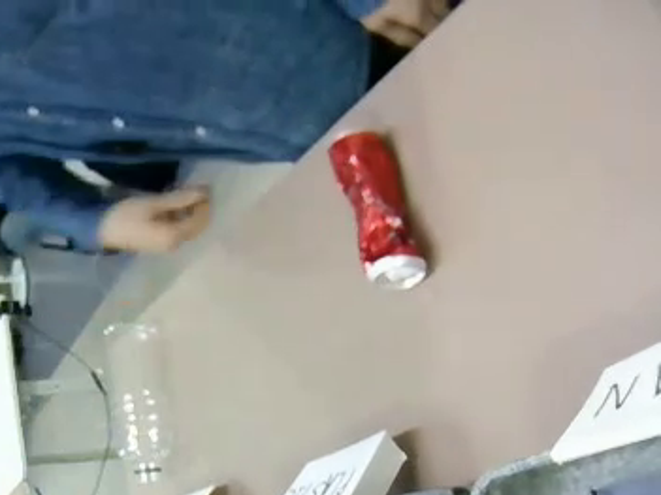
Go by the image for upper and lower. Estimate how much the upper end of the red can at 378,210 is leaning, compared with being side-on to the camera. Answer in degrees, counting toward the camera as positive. -21
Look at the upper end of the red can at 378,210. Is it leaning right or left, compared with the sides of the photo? Left
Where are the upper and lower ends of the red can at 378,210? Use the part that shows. 354,132 and 399,290
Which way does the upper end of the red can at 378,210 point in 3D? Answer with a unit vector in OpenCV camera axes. (-0.21, -0.92, 0.32)
